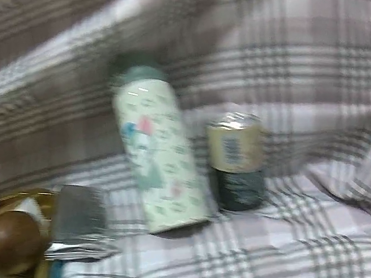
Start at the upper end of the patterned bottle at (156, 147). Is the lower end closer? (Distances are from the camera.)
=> Yes
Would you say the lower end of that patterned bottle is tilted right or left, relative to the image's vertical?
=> Right
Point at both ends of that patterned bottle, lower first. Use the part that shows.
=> (182, 228) and (127, 67)
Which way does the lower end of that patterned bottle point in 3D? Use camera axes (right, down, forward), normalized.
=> (0.31, 0.91, -0.27)
